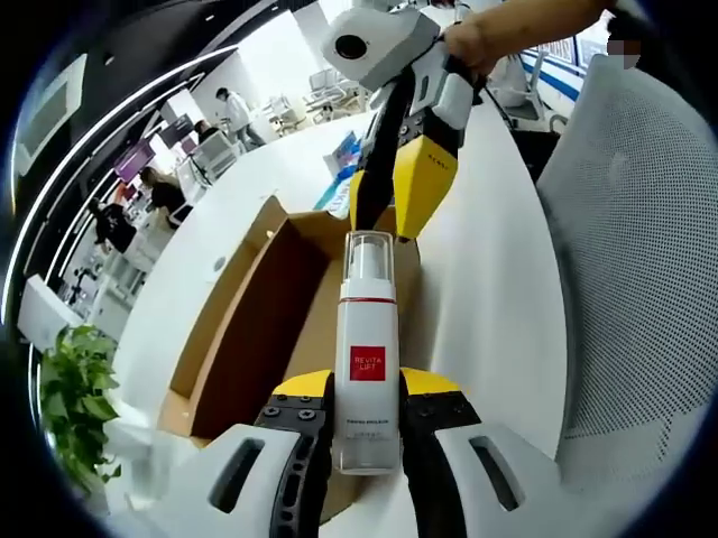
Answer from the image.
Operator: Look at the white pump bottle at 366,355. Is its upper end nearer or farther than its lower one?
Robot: Farther.
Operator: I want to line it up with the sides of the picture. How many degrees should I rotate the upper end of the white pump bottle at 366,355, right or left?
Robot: Turn it 1 degree right.
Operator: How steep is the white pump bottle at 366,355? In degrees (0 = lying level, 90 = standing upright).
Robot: 4 degrees.
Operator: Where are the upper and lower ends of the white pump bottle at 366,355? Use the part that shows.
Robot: 364,232 and 369,474
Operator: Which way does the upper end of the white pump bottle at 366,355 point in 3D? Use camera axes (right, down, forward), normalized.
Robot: x=0.00, y=-0.85, z=0.53
